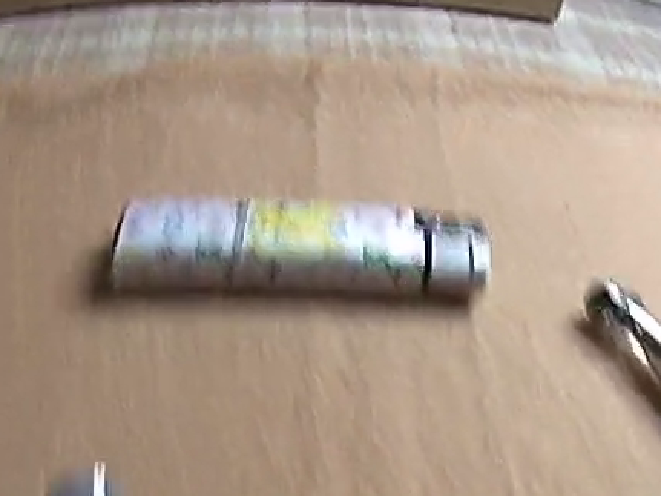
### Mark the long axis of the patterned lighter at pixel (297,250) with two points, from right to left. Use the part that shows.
(491,266) and (103,248)

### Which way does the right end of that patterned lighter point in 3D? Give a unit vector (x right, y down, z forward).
(0.99, 0.10, 0.04)

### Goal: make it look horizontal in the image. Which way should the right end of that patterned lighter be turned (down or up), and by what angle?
turn it 3° up

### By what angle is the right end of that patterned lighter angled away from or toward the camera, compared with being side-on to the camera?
0°

